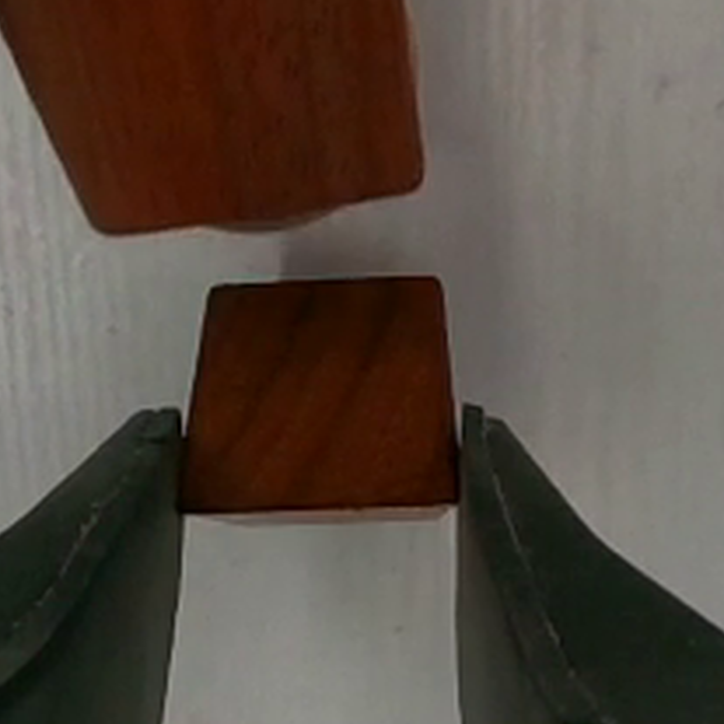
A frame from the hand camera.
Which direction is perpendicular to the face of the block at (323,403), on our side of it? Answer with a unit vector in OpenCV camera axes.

[-0.01, -0.76, -0.65]

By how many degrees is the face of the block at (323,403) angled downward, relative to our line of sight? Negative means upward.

-48

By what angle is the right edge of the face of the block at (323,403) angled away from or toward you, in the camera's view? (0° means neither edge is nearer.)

Toward by 2 deg

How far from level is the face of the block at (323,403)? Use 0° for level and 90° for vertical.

64 deg

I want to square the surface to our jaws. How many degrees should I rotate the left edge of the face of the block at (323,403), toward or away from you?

0 deg

